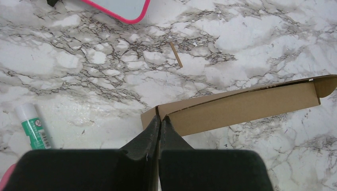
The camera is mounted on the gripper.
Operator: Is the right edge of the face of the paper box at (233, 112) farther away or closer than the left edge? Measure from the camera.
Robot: farther away
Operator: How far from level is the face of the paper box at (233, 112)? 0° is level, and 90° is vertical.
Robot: 3°
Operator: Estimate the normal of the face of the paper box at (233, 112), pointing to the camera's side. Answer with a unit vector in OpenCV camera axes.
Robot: x=0.25, y=-0.09, z=-0.97
